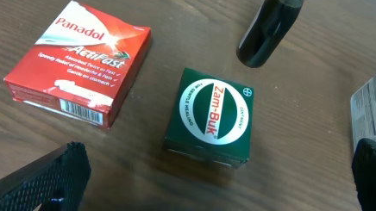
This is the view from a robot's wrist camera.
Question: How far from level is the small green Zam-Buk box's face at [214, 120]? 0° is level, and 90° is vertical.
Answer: 2°

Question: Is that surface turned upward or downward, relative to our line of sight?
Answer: up

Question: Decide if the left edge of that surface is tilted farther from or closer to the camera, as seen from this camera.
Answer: closer

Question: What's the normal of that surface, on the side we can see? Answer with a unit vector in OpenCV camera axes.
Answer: (0.20, -0.43, -0.88)

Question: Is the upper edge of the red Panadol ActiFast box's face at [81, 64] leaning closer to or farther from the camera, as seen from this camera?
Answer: farther

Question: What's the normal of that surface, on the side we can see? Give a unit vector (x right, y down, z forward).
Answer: (0.21, -0.45, -0.87)

